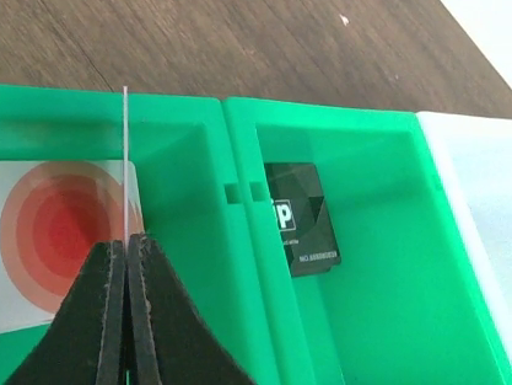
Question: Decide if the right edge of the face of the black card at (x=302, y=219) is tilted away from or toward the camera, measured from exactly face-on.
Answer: Away from the camera

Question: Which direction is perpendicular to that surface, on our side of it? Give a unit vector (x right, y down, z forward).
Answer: (0.66, -0.20, -0.73)

